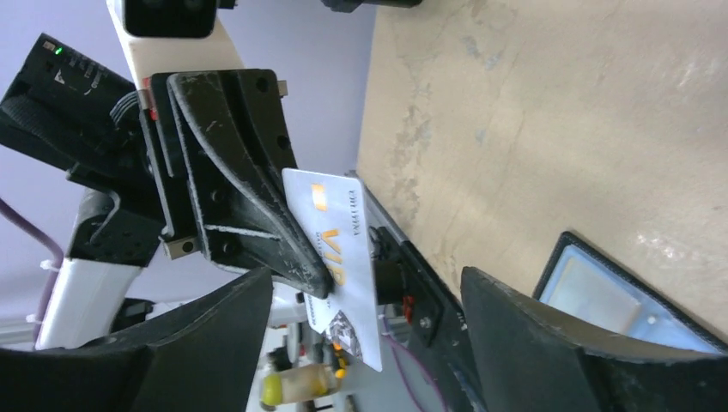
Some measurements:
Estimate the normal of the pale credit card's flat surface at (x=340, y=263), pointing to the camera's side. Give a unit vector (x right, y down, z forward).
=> x=-0.72, y=0.29, z=-0.63
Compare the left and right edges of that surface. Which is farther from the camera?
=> the left edge
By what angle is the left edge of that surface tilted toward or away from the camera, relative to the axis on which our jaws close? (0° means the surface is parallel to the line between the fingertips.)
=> away from the camera by 45°
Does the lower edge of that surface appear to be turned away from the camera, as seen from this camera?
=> yes
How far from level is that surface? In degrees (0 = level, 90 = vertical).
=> 25°
